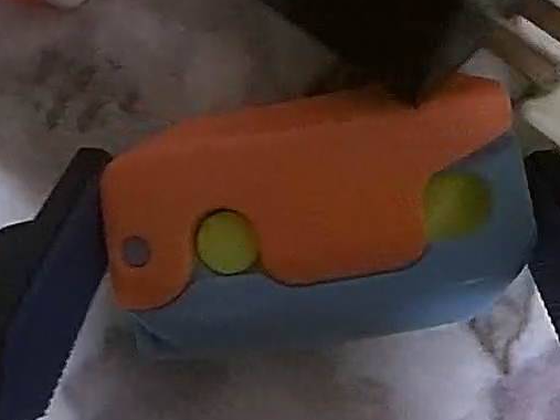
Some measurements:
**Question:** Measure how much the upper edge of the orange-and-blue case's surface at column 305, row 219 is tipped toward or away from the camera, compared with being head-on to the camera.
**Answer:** toward by 6 degrees

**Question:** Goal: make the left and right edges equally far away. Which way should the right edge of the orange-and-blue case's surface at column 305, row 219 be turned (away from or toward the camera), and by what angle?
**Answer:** turn it away from the camera by 5 degrees

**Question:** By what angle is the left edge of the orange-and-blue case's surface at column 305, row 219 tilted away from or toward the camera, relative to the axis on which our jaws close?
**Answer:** away by 5 degrees

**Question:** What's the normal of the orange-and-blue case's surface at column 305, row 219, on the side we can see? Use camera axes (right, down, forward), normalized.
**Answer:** [-0.13, 0.09, -0.99]

